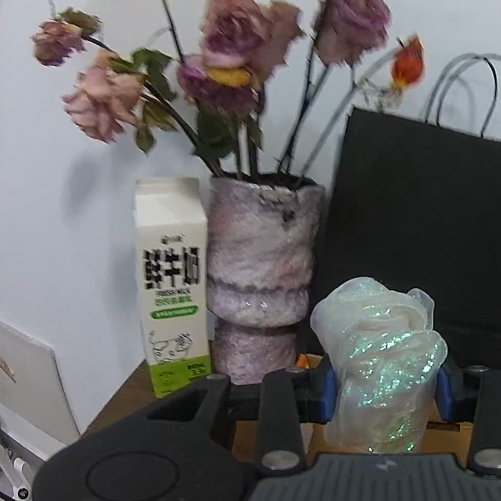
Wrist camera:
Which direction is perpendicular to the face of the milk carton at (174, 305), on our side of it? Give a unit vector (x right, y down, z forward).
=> (0.35, 0.29, -0.89)
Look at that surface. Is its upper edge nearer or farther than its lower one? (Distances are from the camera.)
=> nearer
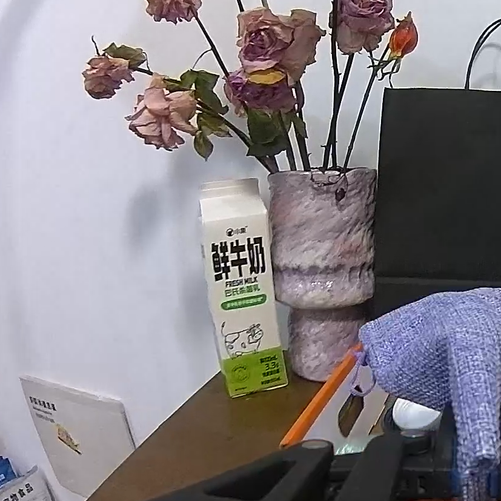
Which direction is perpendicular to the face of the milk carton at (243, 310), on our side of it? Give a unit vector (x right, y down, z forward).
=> (0.17, 0.12, -0.98)
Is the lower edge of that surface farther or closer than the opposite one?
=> farther
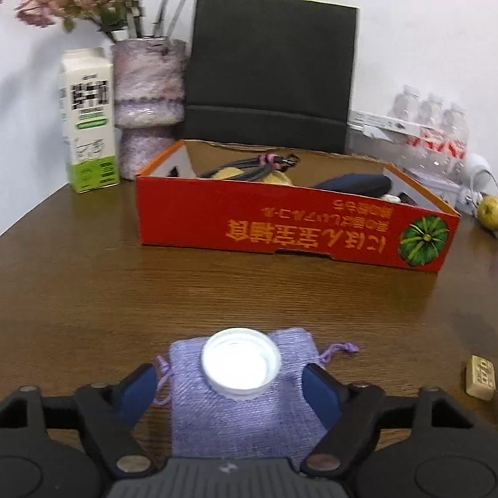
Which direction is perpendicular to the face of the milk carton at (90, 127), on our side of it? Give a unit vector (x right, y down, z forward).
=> (0.65, 0.38, -0.66)
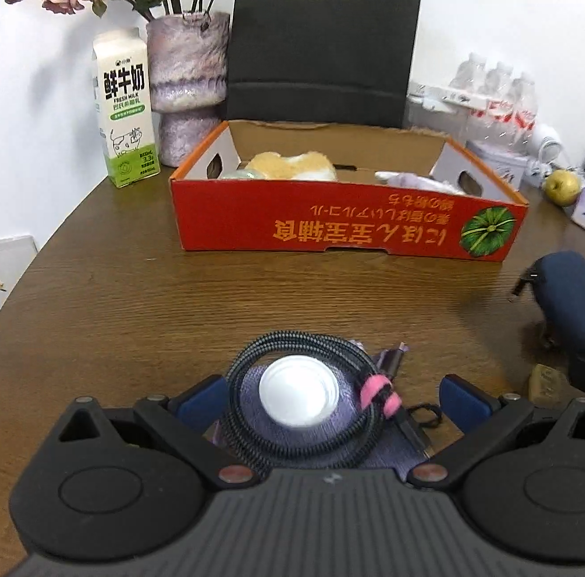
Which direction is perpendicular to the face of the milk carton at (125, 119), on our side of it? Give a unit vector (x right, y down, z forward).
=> (0.65, 0.49, -0.58)
